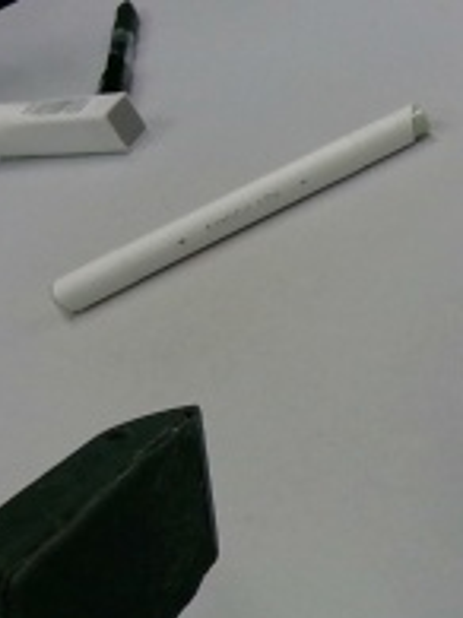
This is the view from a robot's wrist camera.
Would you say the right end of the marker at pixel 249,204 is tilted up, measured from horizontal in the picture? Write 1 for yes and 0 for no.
1
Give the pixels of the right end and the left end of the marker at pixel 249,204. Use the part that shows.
425,116 and 56,302
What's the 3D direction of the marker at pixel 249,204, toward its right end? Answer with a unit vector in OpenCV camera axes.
x=0.86, y=-0.49, z=-0.13
